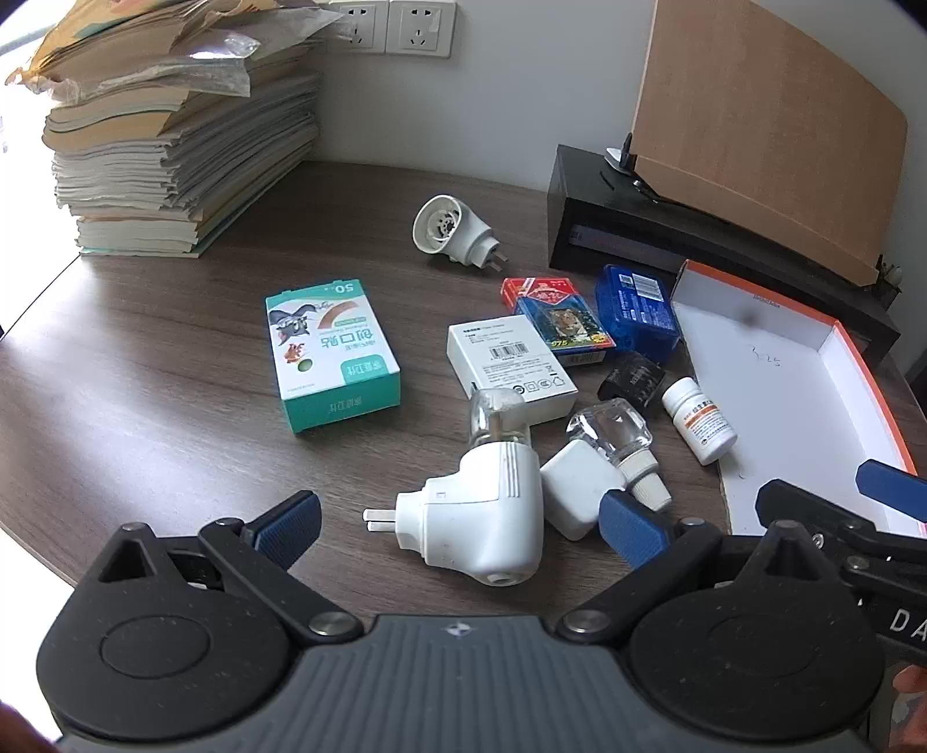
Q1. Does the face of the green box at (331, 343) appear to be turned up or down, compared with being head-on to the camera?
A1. Up

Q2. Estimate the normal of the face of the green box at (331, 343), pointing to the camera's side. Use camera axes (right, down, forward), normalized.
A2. x=0.12, y=-0.68, z=-0.73

